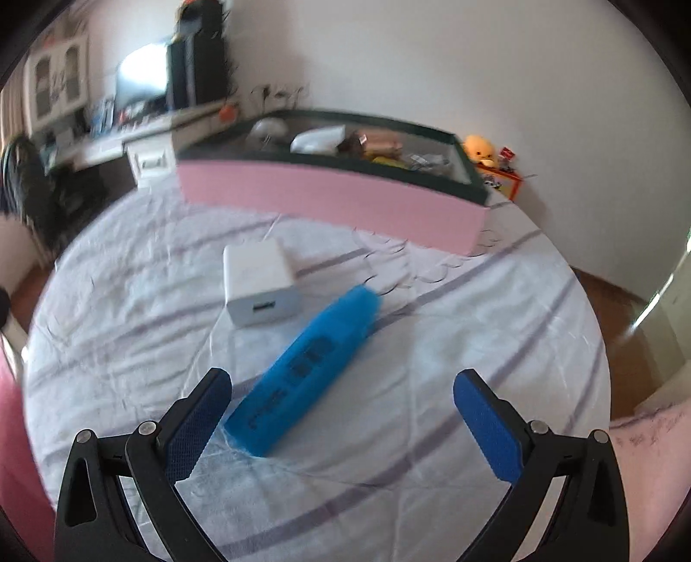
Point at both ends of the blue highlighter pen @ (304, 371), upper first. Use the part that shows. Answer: (372, 289) and (237, 449)
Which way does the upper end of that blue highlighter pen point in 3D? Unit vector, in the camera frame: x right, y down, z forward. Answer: x=0.56, y=-0.60, z=0.57
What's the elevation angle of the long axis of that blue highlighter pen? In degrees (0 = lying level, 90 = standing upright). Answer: 4 degrees
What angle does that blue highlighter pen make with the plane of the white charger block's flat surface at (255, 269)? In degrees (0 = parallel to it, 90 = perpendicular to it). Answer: 5 degrees
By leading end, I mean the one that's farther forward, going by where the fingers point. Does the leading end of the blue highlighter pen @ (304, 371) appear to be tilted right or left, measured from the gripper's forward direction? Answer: Right
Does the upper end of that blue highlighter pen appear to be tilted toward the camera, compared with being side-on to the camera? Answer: Nope
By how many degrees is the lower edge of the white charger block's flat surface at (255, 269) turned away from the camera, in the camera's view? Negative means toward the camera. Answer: -50
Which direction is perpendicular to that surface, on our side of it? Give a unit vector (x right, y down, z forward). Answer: x=0.07, y=-0.73, z=-0.69
